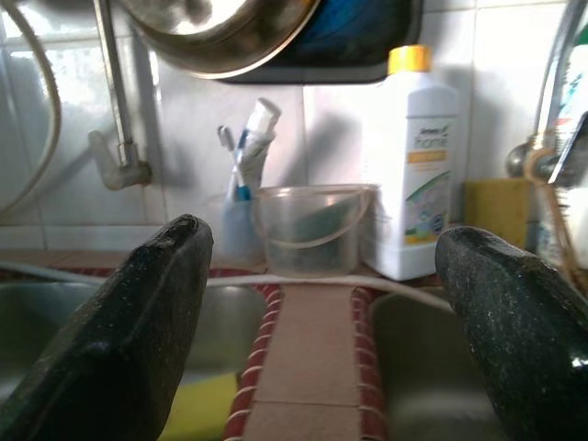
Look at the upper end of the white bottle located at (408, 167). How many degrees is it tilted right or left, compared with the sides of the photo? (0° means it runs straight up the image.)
3 deg right.
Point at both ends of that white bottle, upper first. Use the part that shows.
(414, 45) and (402, 280)
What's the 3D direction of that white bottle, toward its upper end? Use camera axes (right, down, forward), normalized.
x=0.00, y=-0.98, z=-0.20
